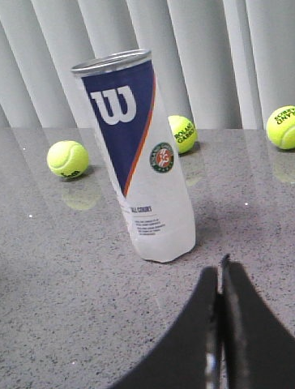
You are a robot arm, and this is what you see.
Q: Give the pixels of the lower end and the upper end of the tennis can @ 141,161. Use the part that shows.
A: 171,260 and 109,55
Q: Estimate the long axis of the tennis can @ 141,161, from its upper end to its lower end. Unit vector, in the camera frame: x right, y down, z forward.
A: x=0.25, y=0.83, z=0.50
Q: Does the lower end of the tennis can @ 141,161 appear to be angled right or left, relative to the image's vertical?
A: Right
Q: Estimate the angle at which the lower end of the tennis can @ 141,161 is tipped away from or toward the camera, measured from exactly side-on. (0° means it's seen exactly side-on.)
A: 27 degrees away
